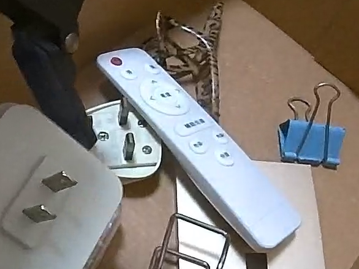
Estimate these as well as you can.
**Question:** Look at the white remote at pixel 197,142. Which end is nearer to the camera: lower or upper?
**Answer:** lower

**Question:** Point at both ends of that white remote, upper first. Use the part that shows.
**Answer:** 108,47 and 281,242

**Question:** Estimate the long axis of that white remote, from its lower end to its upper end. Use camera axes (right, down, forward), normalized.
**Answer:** x=-0.63, y=-0.71, z=0.31

